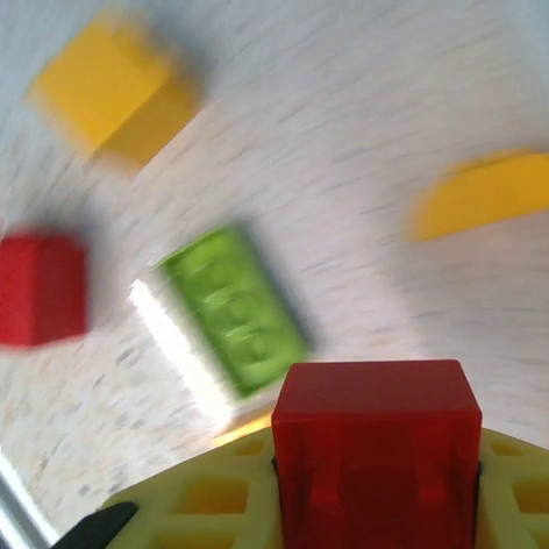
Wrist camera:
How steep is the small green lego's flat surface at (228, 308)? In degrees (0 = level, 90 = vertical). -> 3 degrees.
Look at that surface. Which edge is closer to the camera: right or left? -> Right.
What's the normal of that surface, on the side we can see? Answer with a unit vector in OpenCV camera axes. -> (-0.18, 0.00, -0.98)
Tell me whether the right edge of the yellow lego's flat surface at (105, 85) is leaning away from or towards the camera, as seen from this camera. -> Towards.
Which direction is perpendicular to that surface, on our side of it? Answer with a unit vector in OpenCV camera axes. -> (-0.21, 0.05, -0.98)
